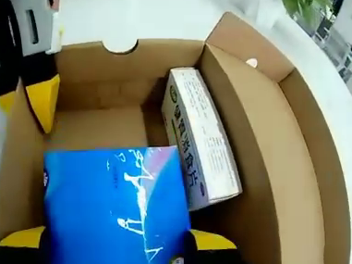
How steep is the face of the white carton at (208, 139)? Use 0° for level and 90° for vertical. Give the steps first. Normal (right, down, forward): [0.21, -0.50, -0.84]
Up: [0.28, -0.50, -0.82]
Result: 4°
